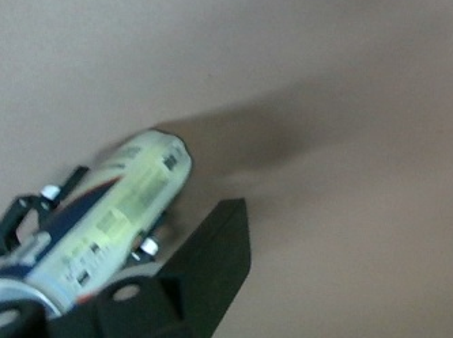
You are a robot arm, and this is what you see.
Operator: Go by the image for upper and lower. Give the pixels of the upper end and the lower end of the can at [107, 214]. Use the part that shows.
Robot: [175, 135] and [19, 312]
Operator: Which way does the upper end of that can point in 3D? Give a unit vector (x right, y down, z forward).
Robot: x=0.29, y=-0.53, z=0.80
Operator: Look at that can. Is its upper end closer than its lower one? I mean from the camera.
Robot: No.
